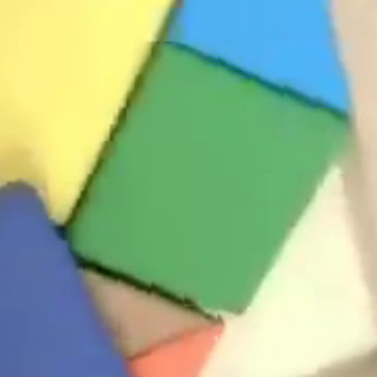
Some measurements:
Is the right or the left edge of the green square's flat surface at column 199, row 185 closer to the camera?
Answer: the left edge
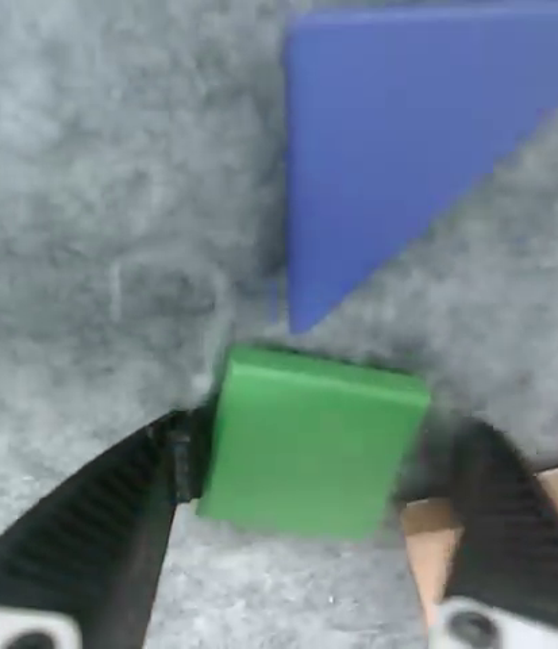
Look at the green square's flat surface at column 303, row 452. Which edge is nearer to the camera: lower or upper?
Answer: the upper edge
